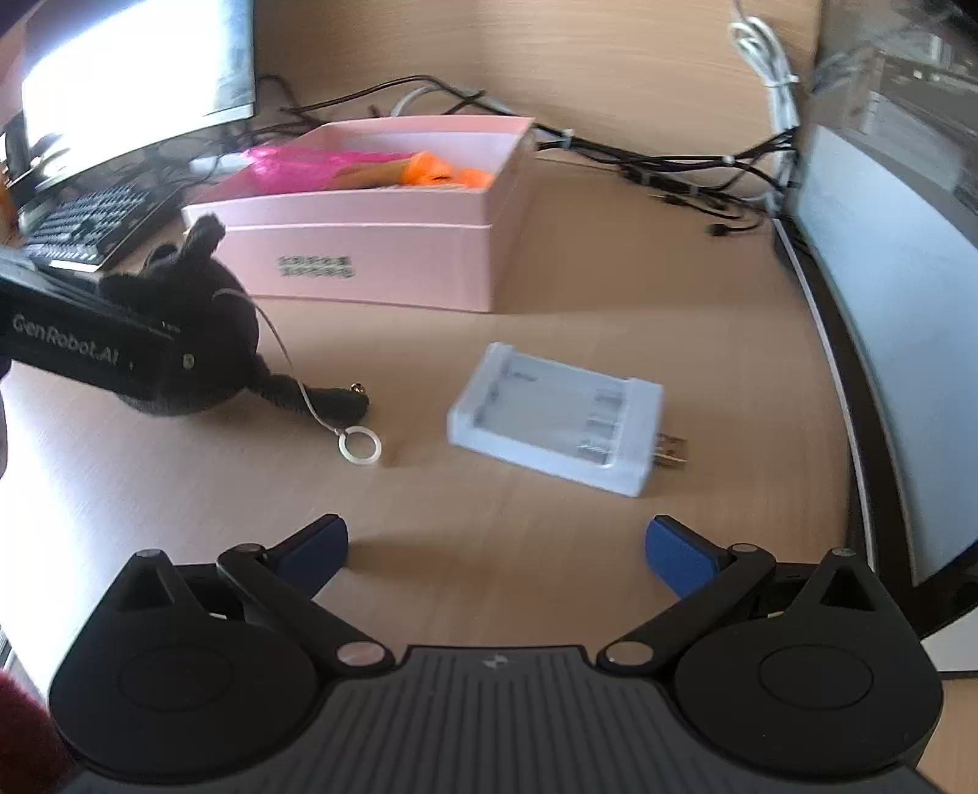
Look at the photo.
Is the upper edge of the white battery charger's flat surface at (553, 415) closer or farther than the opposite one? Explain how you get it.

Normal (right, down, forward): [-0.04, -0.67, -0.75]
Result: farther

